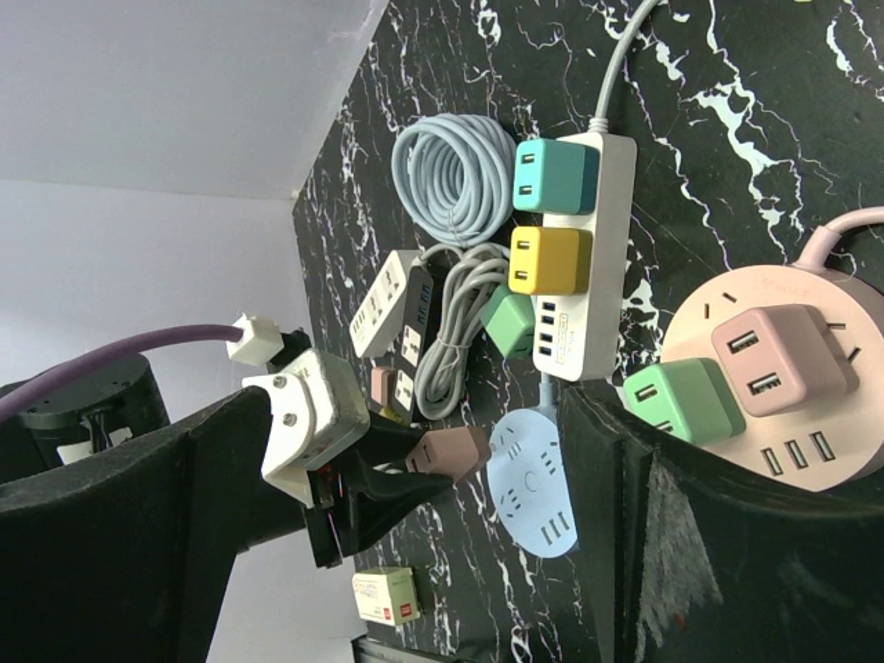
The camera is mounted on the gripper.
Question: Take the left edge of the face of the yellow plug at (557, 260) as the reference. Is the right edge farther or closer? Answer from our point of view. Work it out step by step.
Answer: Normal (right, down, forward): [0.44, 0.18, -0.88]
Result: Farther

